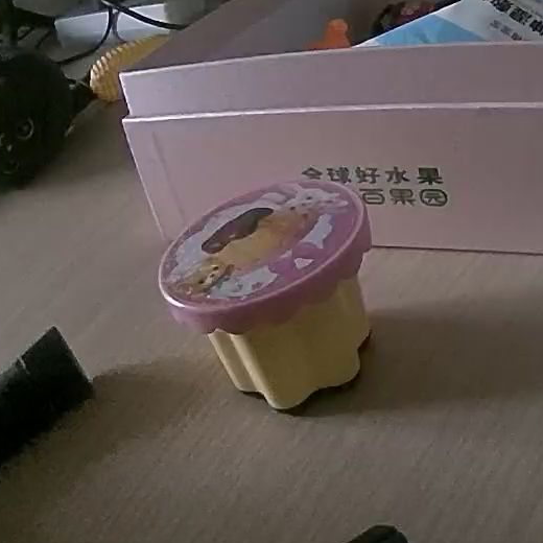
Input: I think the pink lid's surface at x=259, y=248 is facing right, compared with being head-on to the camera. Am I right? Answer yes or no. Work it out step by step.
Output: Normal (right, down, forward): (-0.33, -0.78, -0.53)
Result: No
